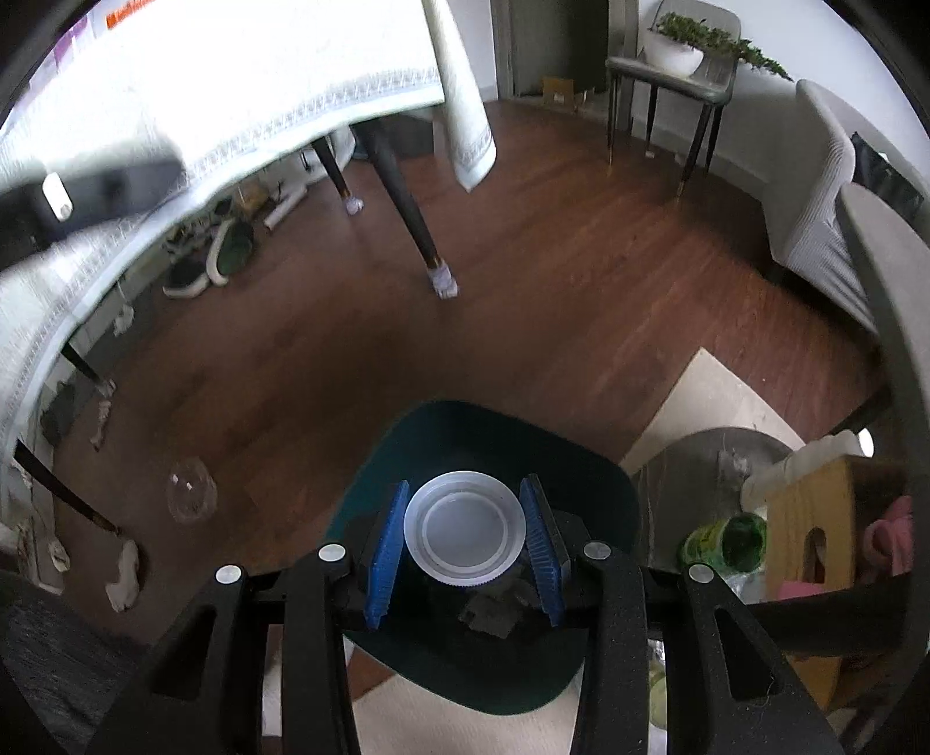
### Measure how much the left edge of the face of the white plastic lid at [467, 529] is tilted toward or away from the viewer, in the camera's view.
away from the viewer by 2°

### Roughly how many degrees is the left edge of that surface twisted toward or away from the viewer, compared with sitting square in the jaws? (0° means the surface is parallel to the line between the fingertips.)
away from the viewer by 3°

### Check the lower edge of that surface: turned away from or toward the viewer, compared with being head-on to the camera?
toward the viewer

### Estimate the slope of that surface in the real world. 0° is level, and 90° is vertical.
5°

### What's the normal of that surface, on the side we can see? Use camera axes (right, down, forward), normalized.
[-0.04, -0.58, -0.81]

